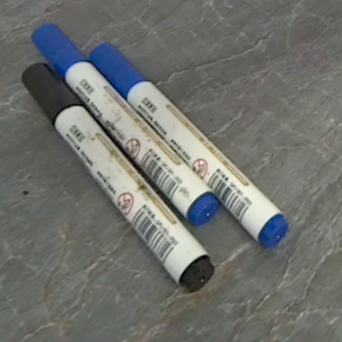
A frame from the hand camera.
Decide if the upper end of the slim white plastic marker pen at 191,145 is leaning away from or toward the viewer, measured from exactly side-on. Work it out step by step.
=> Ends: upper 96,46; lower 282,239
Axis, lower to upper (right, down, forward): [-0.58, -0.62, 0.53]
Result: away from the viewer
